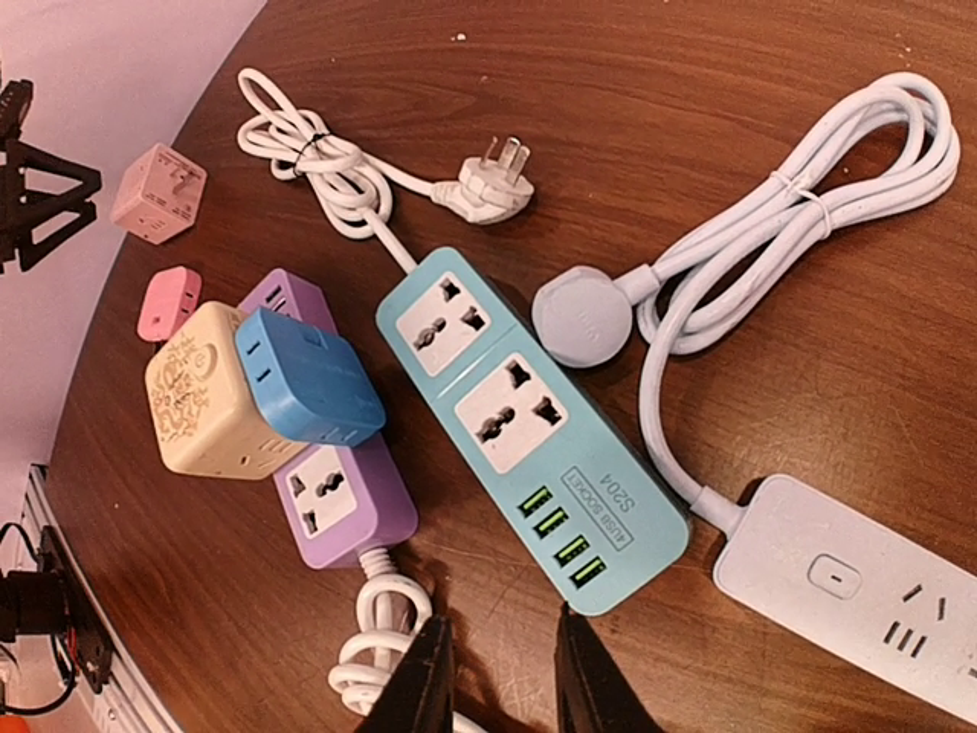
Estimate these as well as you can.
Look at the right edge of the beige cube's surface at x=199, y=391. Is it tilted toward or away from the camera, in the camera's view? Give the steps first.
Normal (right, down, forward): x=-0.34, y=-0.21, z=-0.92
Result: Toward.
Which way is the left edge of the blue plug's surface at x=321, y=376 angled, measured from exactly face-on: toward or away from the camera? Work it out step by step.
Normal (right, down, forward): x=0.79, y=-0.58, z=-0.19
Result: Toward.
